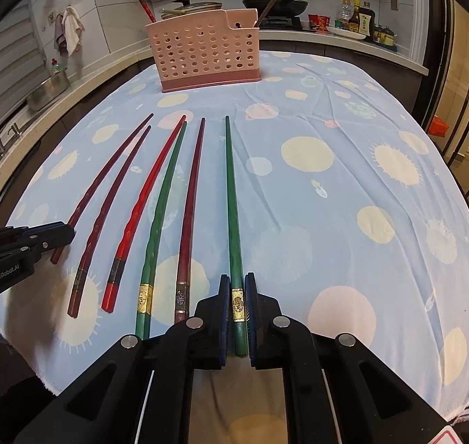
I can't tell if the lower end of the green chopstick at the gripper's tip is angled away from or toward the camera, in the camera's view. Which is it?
toward
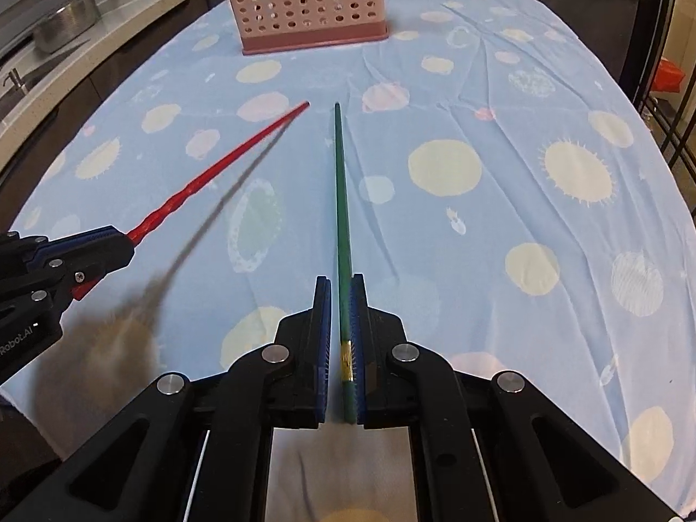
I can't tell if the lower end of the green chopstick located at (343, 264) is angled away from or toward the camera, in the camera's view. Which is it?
toward
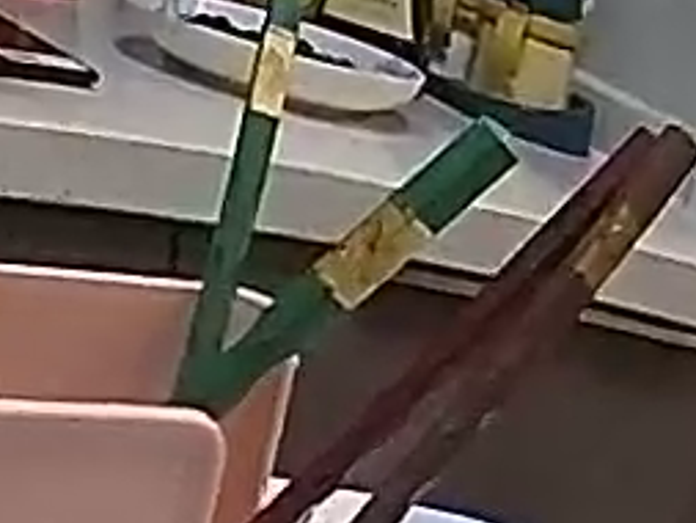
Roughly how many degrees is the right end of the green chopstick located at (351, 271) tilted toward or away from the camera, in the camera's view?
toward by 8°
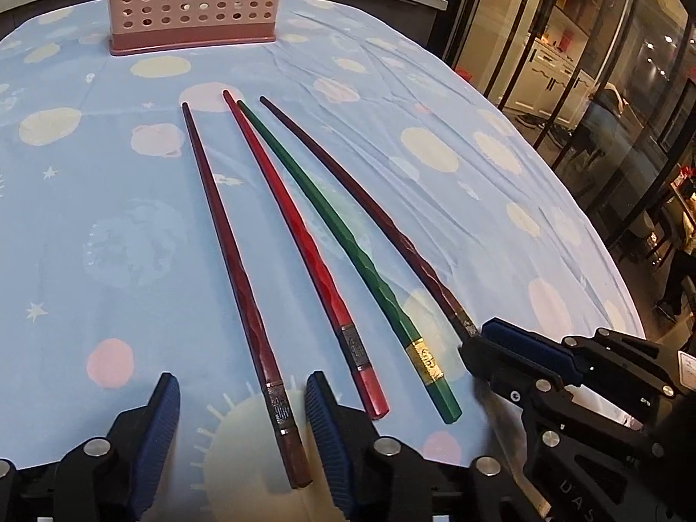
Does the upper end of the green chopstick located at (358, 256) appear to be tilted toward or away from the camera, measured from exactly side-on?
away
